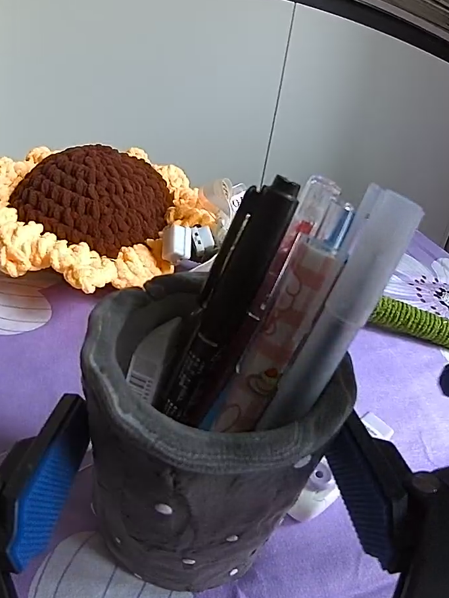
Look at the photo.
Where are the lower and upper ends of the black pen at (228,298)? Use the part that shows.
(168,416) and (287,179)
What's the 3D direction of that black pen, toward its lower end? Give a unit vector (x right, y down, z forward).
x=-0.43, y=0.86, z=0.26
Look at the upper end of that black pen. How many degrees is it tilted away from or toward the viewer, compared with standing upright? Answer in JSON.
{"direction": "away", "degrees": 16}
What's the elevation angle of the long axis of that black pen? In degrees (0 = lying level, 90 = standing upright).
68 deg
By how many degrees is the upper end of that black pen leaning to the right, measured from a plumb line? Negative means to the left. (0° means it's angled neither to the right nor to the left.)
15
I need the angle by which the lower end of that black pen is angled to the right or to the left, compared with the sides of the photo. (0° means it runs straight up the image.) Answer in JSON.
{"direction": "left", "degrees": 27}
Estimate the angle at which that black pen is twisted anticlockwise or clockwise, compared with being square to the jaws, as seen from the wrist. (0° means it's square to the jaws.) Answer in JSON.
{"direction": "clockwise", "degrees": 25}
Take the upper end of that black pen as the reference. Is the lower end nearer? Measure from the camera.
No
